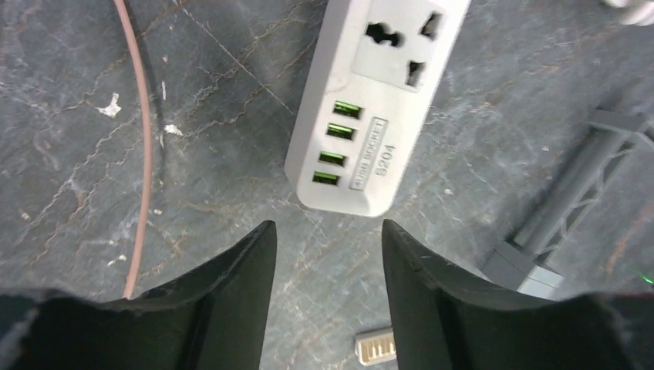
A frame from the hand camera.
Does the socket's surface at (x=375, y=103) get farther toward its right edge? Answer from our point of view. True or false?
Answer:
true
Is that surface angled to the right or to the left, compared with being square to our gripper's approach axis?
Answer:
right
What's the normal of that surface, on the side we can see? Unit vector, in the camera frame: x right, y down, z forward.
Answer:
[0.26, 0.39, -0.88]
